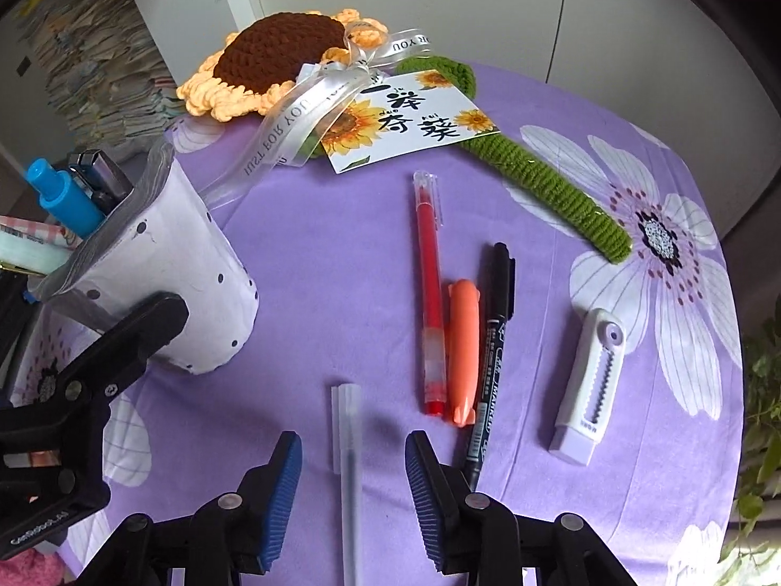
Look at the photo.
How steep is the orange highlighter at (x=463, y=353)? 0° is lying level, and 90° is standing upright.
2°
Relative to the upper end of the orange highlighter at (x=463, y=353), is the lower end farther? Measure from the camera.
No
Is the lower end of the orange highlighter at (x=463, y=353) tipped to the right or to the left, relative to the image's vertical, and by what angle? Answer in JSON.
{"direction": "left", "degrees": 2}
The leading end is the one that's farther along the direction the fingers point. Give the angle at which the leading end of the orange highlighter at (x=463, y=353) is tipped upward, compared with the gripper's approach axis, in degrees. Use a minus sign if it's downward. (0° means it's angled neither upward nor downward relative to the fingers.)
60
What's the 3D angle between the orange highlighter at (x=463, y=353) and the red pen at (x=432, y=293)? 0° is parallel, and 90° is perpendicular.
5°
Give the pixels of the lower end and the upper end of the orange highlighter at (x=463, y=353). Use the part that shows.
(x=459, y=426) and (x=464, y=279)
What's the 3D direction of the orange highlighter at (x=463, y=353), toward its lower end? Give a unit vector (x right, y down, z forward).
(-0.08, 0.89, -0.45)
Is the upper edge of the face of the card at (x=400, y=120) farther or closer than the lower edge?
Farther
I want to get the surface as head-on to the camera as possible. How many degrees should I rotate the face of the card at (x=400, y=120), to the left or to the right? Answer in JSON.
{"turn": "right", "degrees": 1}
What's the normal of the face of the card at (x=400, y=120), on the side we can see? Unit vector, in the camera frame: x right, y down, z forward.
(-0.03, -0.36, -0.93)
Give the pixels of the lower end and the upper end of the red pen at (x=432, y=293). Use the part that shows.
(x=434, y=416) and (x=421, y=170)
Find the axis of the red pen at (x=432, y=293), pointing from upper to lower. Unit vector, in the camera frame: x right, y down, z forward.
(-0.01, 0.88, -0.48)
